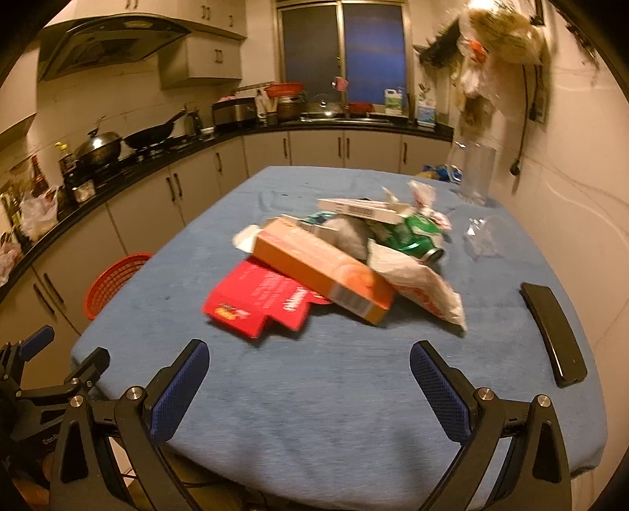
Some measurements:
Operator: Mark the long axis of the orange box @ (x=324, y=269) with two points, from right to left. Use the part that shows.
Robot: (x=389, y=308) and (x=259, y=231)
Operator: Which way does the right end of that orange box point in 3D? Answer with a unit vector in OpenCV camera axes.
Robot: x=0.83, y=0.48, z=-0.29
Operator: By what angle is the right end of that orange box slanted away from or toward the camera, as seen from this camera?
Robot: toward by 15°
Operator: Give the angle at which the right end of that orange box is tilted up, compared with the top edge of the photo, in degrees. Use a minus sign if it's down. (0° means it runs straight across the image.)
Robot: -31
